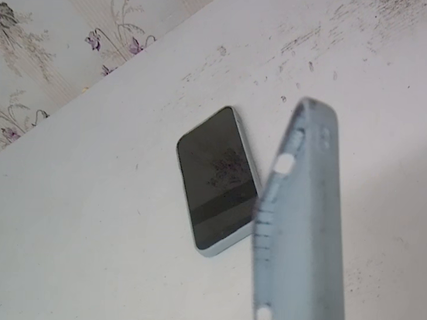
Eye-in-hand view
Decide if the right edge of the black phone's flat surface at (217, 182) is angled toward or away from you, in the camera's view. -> toward
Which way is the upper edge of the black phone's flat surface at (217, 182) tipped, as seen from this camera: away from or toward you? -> away
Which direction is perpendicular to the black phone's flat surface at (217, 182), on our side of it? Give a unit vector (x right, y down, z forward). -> (-0.58, -0.59, -0.56)
